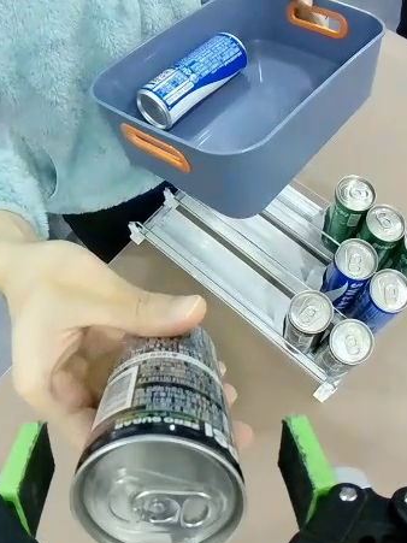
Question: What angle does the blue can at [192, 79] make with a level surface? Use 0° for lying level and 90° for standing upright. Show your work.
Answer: Ends: right [242, 43]; left [144, 118]
Axis, left to right (right, down, forward): x=0.68, y=-0.69, z=0.24
Up: x=-0.08, y=-0.37, z=-0.93
Result: 1 degree.

